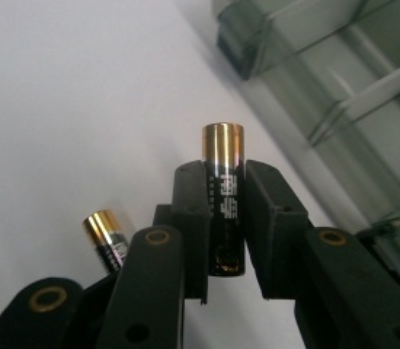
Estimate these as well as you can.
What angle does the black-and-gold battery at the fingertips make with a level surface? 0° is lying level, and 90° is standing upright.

7°

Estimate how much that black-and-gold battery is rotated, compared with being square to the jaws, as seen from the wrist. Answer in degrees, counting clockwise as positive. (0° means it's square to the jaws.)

-1

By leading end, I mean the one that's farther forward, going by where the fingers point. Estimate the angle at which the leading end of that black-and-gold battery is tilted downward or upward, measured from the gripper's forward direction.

Up by 65°

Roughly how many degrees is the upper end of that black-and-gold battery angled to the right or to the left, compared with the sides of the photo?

Left by 2°

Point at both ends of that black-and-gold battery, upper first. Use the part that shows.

(223,122) and (228,275)

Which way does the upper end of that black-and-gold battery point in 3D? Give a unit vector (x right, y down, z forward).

x=-0.02, y=-0.99, z=0.14

